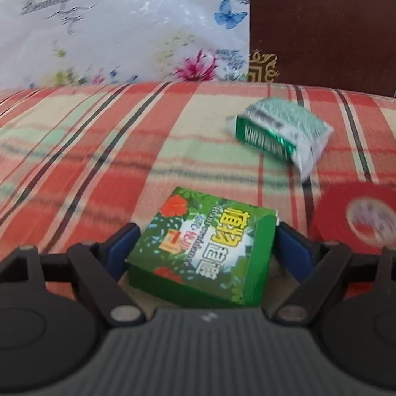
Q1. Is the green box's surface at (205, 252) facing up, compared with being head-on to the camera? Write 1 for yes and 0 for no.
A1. 1

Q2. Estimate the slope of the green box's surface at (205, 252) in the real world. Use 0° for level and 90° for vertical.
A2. 2 degrees

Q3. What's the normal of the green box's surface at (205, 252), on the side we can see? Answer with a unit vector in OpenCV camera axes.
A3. (-0.04, -0.68, -0.73)

